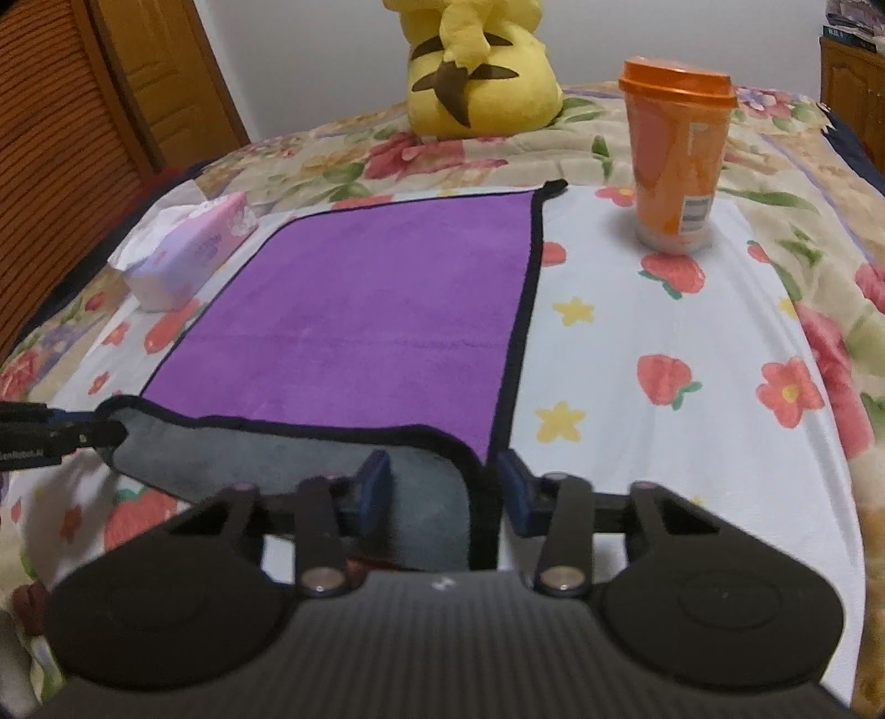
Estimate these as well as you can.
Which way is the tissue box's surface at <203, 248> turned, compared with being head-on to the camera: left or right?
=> Right
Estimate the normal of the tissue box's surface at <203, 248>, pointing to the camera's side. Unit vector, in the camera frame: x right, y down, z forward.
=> [0.95, 0.09, -0.30]
